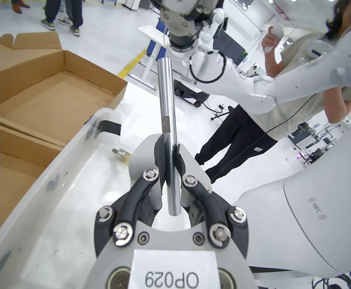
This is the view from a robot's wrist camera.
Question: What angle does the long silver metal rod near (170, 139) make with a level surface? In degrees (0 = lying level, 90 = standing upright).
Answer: 40°

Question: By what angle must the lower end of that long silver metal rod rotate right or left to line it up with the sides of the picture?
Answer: turn it 4° left

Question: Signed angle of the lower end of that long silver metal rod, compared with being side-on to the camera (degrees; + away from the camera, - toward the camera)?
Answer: 5

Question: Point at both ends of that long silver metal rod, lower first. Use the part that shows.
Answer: (175, 216) and (164, 57)

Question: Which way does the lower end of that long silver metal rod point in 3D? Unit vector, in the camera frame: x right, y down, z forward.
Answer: x=0.07, y=0.99, z=0.11

